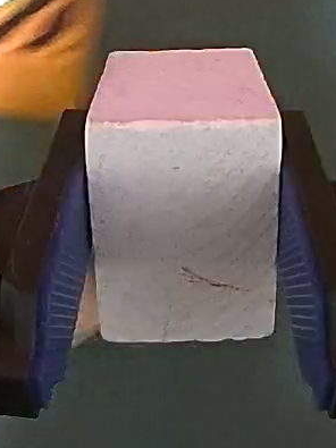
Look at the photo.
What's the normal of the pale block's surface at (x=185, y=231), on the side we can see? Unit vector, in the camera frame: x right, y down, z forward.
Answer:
[0.00, 0.54, -0.84]
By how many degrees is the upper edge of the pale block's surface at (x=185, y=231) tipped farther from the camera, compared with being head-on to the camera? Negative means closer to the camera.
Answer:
-34
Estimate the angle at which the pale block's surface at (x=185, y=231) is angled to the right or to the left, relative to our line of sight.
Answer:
right by 2 degrees
